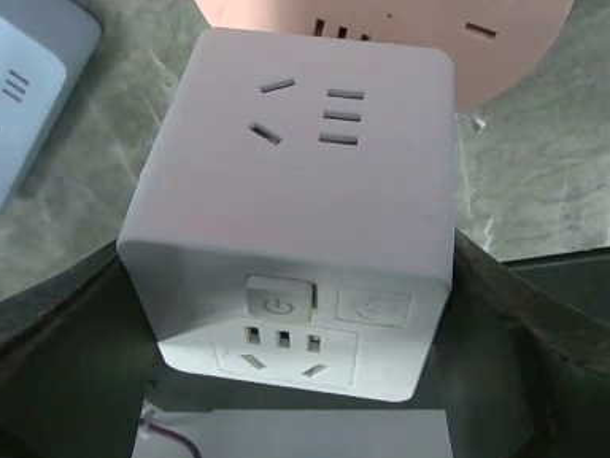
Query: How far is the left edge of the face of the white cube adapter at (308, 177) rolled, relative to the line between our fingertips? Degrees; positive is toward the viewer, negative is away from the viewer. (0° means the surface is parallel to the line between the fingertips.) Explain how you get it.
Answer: Normal (right, down, forward): (-0.01, -0.50, -0.86)
Line between the fingertips: (1.00, 0.00, -0.03)
Result: 1
